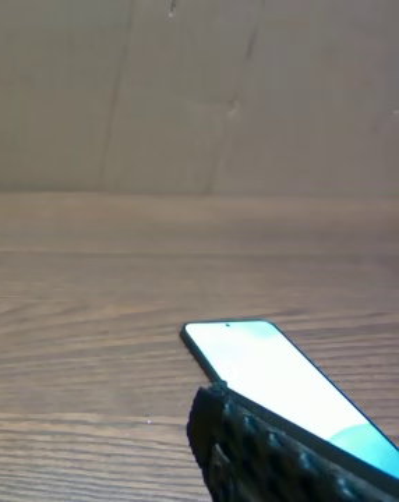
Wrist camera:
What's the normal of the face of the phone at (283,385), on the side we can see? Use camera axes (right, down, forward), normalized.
[0.22, -0.85, -0.47]
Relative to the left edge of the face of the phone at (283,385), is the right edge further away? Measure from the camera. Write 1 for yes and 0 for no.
1
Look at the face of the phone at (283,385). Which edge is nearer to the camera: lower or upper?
lower
